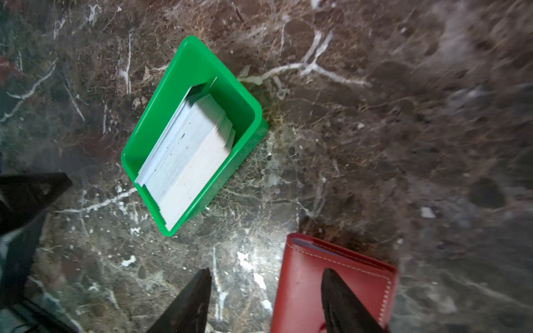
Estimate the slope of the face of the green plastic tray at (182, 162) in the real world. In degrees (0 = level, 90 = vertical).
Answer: 1°
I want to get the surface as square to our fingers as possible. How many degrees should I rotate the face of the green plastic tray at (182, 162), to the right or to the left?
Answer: turn it right by 27°
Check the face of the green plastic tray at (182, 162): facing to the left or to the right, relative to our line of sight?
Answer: left
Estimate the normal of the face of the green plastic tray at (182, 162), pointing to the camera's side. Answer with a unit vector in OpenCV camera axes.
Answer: [-0.40, 0.02, -0.92]
